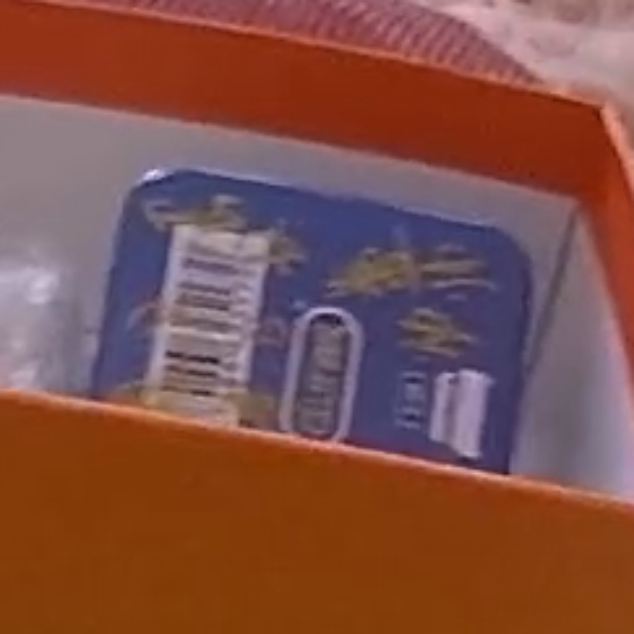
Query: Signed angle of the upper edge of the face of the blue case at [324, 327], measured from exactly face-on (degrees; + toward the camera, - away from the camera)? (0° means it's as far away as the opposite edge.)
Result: -21
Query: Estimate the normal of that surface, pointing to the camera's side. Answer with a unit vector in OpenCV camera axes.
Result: x=-0.03, y=-0.37, z=-0.93
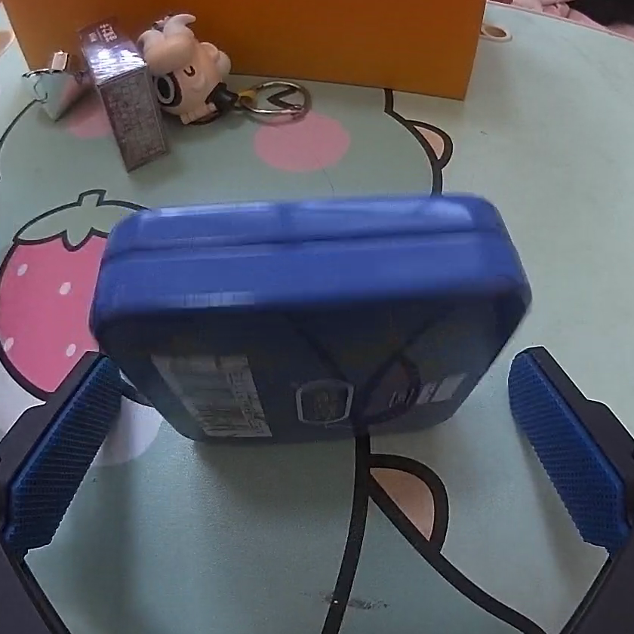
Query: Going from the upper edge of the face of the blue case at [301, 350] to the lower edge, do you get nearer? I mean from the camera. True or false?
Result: False.
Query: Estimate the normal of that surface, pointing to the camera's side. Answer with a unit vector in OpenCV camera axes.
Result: x=0.05, y=0.85, z=-0.52
